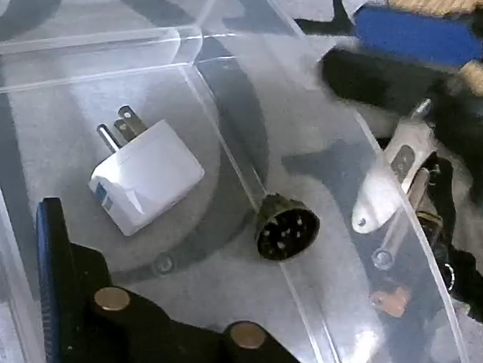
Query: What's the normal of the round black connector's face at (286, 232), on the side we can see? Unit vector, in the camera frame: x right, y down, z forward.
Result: (0.17, 0.49, -0.85)
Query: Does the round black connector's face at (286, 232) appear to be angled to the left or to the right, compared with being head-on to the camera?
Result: to the right
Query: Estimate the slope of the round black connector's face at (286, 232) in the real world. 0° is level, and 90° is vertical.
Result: 60°
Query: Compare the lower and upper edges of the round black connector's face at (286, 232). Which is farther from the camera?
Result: the lower edge
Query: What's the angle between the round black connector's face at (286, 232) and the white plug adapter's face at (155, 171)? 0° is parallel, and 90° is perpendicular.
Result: 44°
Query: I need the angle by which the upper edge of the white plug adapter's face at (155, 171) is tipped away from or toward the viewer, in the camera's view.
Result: 12° away from the viewer
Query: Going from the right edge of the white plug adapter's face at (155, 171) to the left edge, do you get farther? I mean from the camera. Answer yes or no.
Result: no
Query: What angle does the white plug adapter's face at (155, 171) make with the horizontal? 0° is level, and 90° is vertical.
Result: 16°
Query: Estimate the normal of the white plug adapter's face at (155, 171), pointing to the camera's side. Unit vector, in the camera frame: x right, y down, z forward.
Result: (0.49, -0.18, -0.85)
